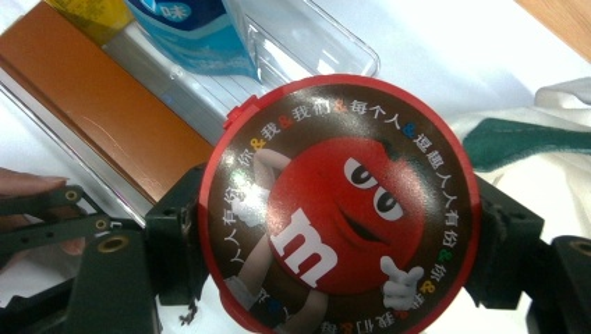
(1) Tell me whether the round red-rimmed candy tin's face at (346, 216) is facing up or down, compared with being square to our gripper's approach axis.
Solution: Up
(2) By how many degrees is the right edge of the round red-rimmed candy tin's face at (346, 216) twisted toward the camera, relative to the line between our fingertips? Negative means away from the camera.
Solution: 2
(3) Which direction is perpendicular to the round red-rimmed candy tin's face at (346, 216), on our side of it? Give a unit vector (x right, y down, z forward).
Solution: [-0.03, 0.04, -1.00]
